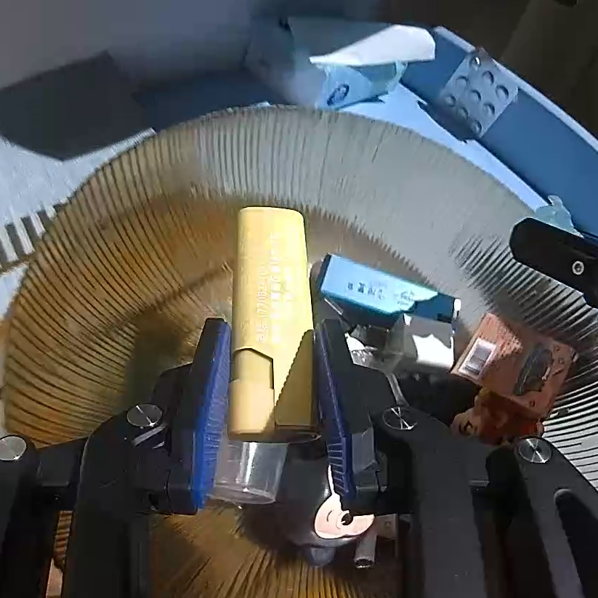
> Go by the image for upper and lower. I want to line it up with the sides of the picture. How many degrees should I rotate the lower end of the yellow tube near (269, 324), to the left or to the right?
0°
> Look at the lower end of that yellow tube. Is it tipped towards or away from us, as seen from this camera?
Towards
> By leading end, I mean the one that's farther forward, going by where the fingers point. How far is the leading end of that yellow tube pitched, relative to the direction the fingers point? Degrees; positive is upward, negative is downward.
35
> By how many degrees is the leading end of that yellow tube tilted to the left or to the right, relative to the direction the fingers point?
0°
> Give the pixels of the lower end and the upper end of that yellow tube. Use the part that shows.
(269, 441) and (270, 206)
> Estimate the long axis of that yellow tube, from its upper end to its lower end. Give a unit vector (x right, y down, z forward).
[0.03, 0.88, -0.48]
